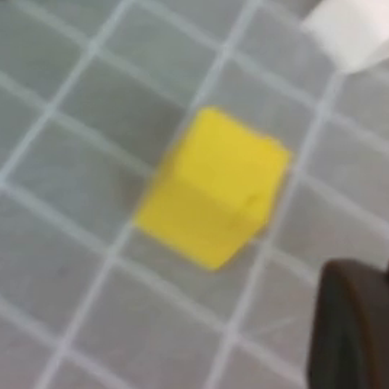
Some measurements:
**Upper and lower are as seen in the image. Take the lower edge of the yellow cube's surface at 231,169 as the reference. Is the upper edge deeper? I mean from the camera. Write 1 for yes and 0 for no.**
1

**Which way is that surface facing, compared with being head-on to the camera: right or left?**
Right

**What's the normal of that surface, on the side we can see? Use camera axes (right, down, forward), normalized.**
(0.42, -0.44, -0.79)

